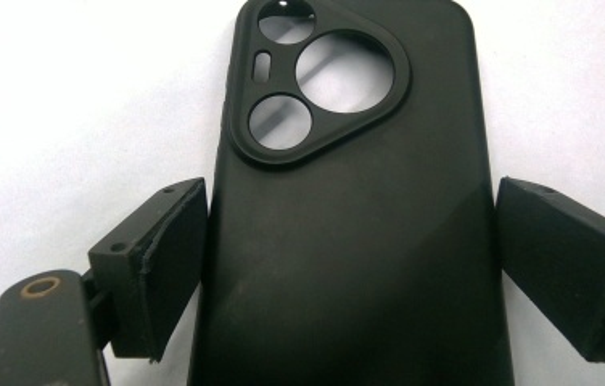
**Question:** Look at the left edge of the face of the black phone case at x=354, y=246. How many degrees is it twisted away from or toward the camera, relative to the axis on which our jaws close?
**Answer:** away by 1°

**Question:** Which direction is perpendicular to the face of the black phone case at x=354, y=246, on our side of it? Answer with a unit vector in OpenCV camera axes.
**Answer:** x=-0.05, y=-0.25, z=-0.97

